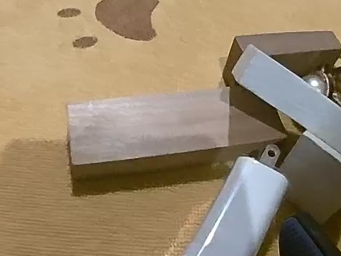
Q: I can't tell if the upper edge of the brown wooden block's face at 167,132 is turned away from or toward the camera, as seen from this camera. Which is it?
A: away
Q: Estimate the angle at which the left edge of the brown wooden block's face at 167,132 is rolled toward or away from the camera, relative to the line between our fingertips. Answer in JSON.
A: {"direction": "none", "degrees": 0}
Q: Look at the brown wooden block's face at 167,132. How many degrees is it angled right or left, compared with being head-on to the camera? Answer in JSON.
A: {"direction": "right", "degrees": 9}
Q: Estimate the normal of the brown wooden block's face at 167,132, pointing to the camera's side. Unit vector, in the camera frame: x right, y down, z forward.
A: [0.14, -0.53, -0.84]
